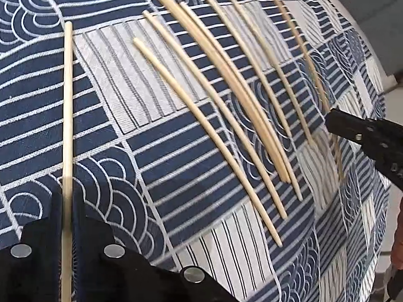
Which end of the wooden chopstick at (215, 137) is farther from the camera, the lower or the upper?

Lower

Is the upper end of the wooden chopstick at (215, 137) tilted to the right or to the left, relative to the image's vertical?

Left

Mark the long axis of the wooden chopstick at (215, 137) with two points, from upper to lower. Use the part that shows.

(133, 39) and (279, 246)

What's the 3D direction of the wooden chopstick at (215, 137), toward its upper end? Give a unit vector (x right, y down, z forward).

x=-0.59, y=-0.77, z=-0.24

